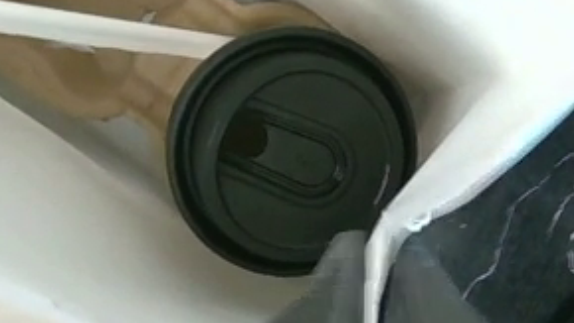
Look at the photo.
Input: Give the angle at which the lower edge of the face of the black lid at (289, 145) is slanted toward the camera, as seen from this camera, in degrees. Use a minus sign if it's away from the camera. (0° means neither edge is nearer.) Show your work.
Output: Normal (right, down, forward): x=-0.05, y=0.08, z=-1.00
Result: -3
